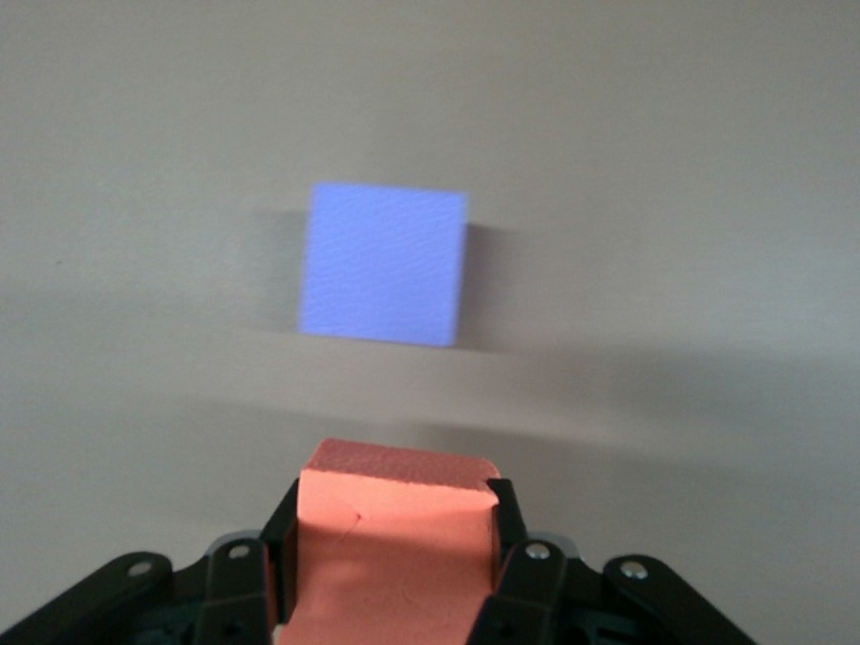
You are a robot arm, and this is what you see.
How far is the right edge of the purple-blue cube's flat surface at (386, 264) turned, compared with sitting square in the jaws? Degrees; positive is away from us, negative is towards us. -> 0
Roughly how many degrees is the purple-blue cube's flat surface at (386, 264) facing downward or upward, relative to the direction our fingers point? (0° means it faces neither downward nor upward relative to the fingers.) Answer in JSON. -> {"direction": "up", "degrees": 2}
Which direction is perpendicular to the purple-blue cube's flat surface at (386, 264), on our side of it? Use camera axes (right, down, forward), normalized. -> [0.00, 0.05, -1.00]
